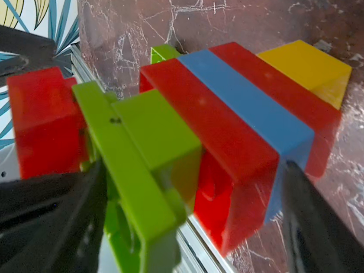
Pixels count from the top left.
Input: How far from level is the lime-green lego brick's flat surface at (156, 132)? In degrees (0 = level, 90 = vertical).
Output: 89 deg
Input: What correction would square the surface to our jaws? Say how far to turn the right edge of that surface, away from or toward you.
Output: Turn it 5 deg toward me
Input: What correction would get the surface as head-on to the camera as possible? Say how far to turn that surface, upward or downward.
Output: Turn it 45 deg down
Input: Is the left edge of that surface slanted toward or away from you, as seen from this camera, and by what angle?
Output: 2 deg toward
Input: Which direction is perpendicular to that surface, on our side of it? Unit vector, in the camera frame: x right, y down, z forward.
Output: (0.07, -0.70, -0.71)
